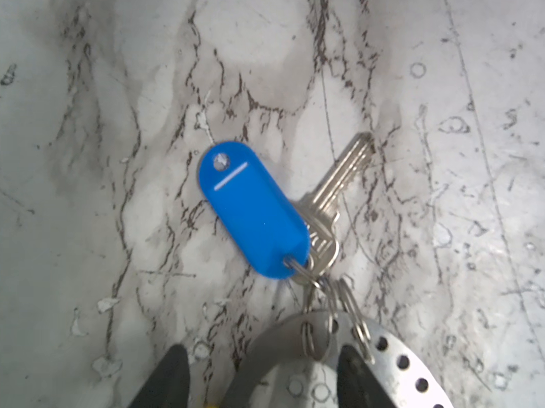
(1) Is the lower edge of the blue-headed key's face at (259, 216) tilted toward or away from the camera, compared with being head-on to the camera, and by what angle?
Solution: toward the camera by 1 deg
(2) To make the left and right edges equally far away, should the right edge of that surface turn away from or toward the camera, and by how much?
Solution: turn it away from the camera by 3 deg
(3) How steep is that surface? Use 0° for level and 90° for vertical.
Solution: 1 deg
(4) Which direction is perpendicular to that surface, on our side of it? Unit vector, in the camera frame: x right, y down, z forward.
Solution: [-0.02, -0.05, -1.00]
